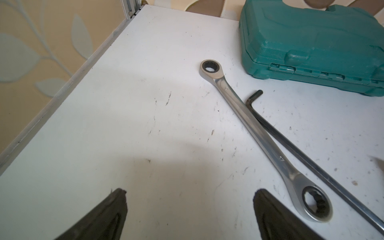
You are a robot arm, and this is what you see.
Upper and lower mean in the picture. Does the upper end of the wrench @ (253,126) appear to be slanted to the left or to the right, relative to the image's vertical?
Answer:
to the left
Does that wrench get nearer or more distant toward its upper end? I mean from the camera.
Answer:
more distant
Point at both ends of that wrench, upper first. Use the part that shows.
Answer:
(203,60) and (325,222)
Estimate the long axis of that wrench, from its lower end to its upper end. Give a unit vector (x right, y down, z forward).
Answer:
[-0.44, -0.78, 0.44]
